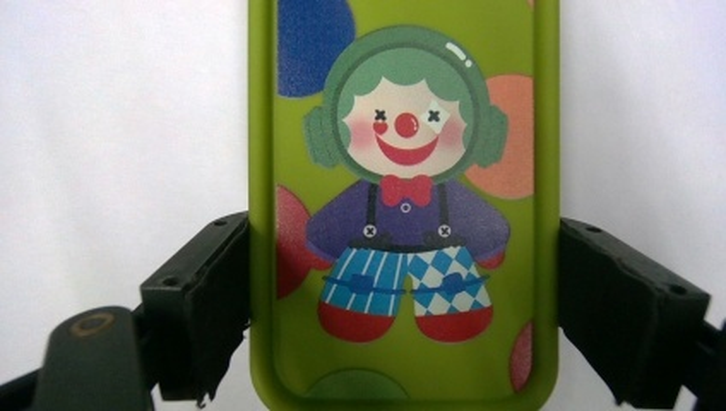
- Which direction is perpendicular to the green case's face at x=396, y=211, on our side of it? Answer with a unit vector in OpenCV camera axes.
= (0.02, 0.01, -1.00)
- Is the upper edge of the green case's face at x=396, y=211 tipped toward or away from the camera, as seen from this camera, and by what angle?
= toward by 2°
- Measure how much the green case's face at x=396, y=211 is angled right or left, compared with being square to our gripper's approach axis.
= right by 1°
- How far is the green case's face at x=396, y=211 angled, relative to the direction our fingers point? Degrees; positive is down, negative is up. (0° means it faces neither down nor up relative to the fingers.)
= -17
